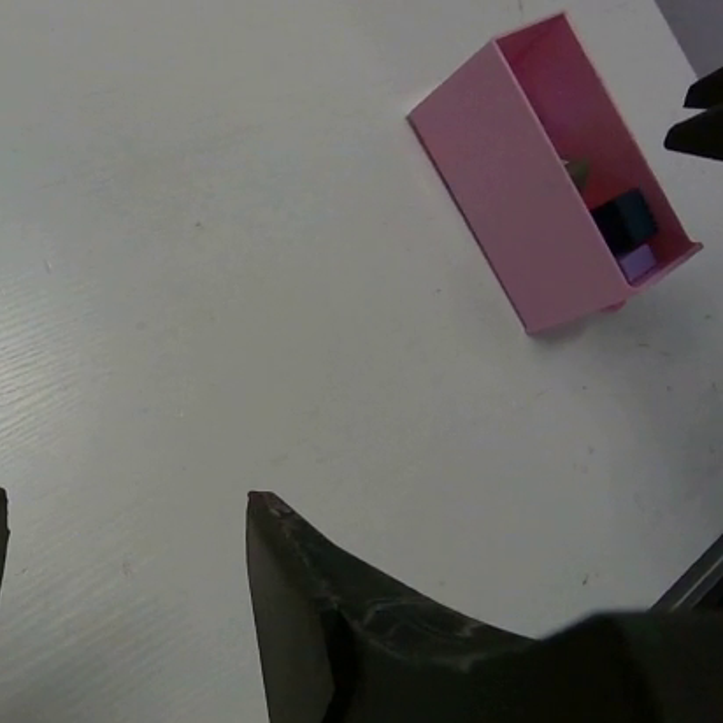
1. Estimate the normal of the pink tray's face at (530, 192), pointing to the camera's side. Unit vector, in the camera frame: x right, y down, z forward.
[-0.66, 0.43, -0.62]
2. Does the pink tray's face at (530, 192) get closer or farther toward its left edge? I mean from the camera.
farther
